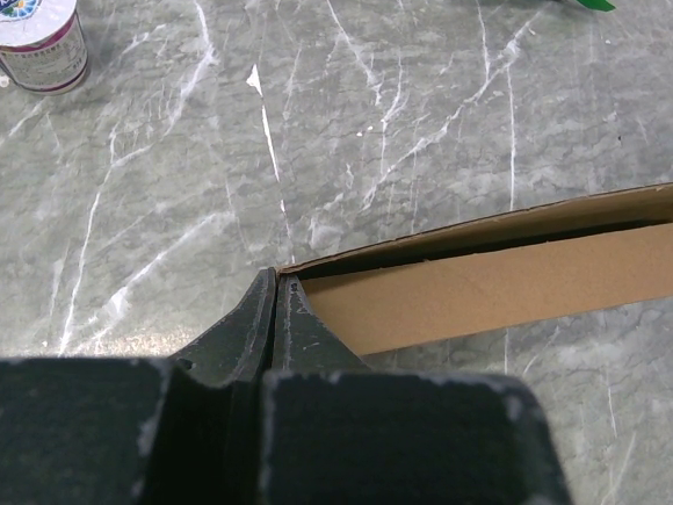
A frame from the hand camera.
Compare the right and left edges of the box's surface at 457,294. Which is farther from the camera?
right
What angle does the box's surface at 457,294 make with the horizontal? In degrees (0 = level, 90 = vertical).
4°
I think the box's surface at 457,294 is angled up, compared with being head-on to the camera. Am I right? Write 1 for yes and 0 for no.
1
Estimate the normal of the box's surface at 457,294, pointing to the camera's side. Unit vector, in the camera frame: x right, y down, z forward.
x=0.21, y=-0.22, z=-0.95
